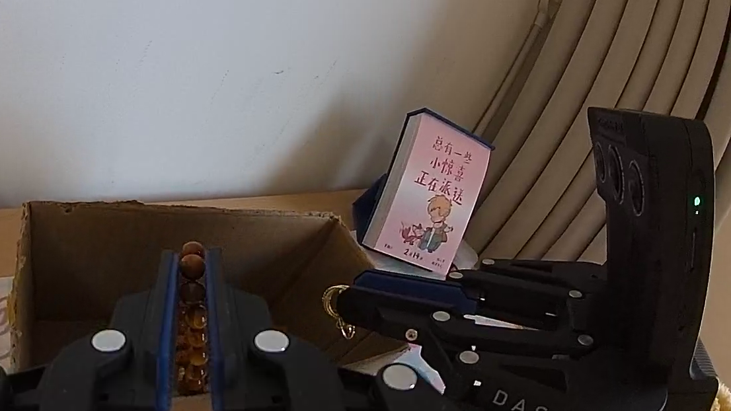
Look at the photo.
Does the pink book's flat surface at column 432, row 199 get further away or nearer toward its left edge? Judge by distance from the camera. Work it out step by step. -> Normal (right, down, forward): x=0.33, y=0.17, z=-0.93
Result: nearer
